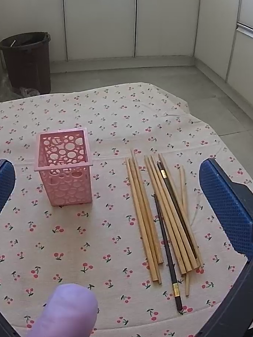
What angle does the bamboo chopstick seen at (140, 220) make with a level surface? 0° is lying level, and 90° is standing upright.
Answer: 1 degree
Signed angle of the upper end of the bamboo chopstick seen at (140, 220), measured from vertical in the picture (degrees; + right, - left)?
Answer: -13
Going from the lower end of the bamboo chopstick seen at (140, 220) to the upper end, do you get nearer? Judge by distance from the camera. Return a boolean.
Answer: false
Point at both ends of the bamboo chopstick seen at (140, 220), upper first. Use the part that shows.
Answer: (126, 158) and (154, 281)
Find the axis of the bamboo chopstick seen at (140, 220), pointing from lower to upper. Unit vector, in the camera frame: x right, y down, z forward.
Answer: x=-0.17, y=-0.74, z=0.65
